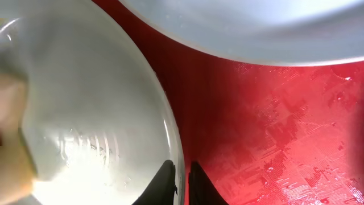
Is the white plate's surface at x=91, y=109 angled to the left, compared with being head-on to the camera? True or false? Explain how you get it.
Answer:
Normal (right, down, forward): (-0.27, 0.23, -0.93)
Result: True
